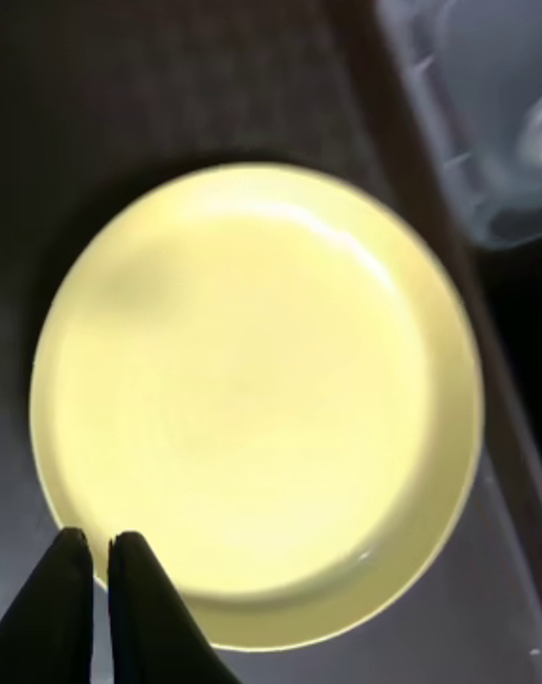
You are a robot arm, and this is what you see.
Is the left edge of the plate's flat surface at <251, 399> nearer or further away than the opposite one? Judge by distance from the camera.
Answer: nearer
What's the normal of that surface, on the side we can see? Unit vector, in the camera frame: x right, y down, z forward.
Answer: x=0.43, y=-0.05, z=-0.90
